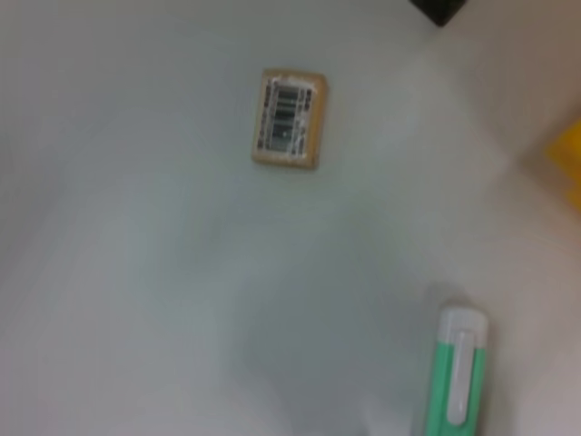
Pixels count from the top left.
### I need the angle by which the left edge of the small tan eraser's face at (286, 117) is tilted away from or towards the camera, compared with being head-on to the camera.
6 degrees away from the camera

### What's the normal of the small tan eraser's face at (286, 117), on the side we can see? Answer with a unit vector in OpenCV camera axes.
(-0.10, -0.01, -1.00)

